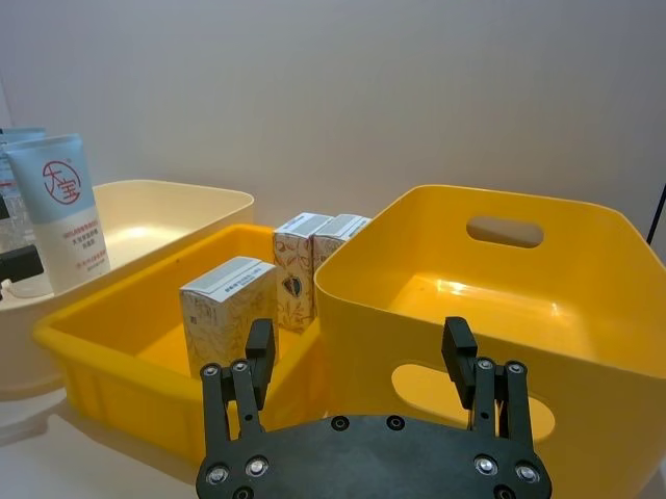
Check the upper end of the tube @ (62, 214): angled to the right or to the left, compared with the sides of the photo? Left
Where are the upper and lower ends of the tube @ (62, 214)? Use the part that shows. (41, 136) and (82, 287)
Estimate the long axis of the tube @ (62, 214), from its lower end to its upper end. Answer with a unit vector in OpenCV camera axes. x=-0.11, y=-0.96, z=-0.25
